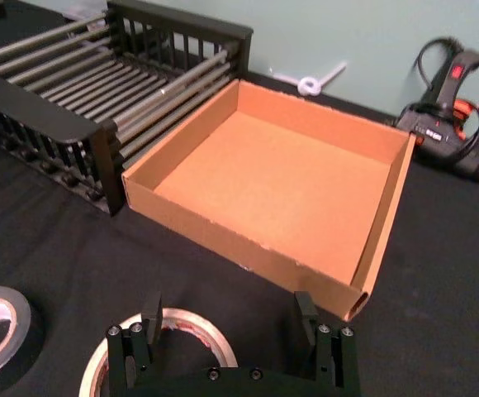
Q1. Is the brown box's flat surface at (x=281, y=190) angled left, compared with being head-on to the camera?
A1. No.

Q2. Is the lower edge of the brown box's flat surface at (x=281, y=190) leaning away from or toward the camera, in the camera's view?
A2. Toward.

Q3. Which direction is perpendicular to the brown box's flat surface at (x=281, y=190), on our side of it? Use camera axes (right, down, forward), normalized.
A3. (0.07, -0.69, -0.72)

